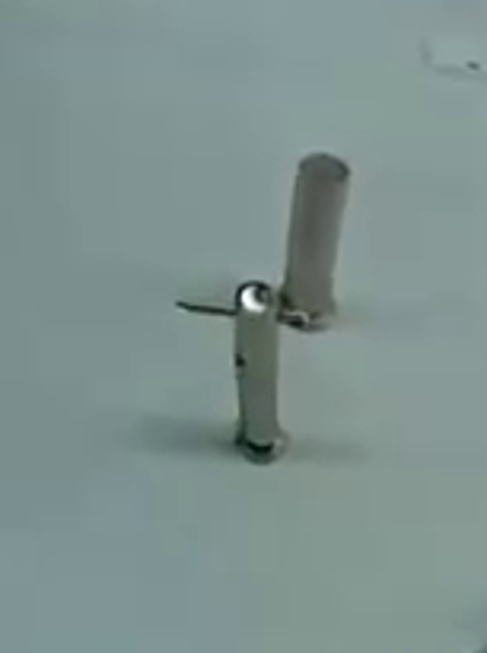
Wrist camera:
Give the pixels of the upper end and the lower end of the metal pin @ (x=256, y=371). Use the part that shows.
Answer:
(x=256, y=282) and (x=261, y=460)
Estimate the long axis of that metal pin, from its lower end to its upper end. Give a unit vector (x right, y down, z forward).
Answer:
(0.02, -0.71, -0.71)
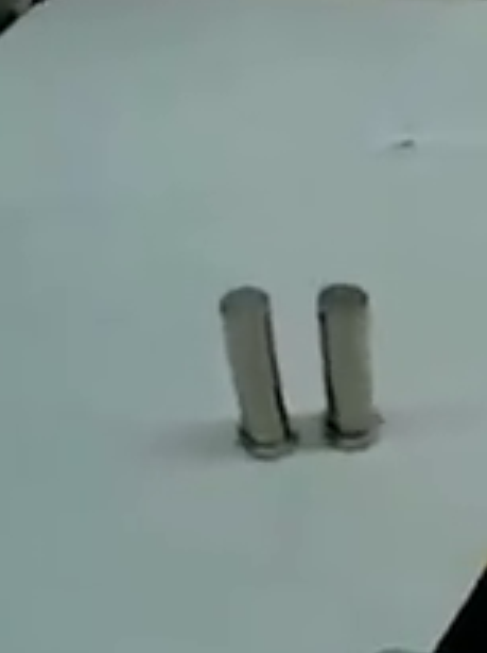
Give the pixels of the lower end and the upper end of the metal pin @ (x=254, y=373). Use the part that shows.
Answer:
(x=272, y=457) and (x=242, y=287)
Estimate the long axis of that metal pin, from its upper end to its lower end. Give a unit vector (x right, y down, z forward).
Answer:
(0.11, 0.81, 0.58)
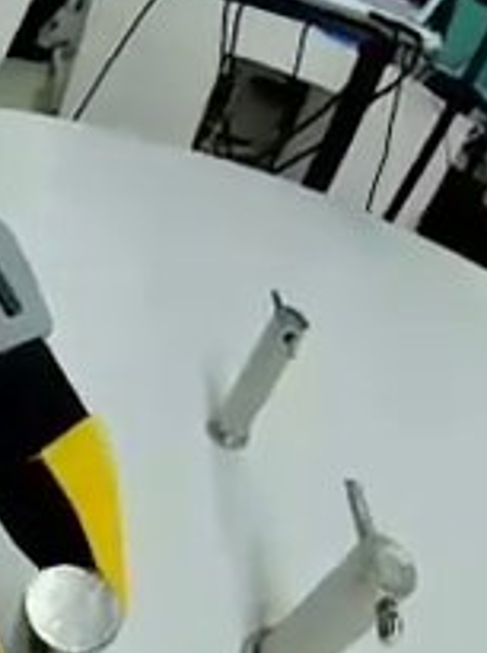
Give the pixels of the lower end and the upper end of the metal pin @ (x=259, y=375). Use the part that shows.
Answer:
(x=218, y=444) and (x=299, y=307)
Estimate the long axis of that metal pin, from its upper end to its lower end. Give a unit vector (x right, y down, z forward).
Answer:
(-0.41, 0.76, 0.51)
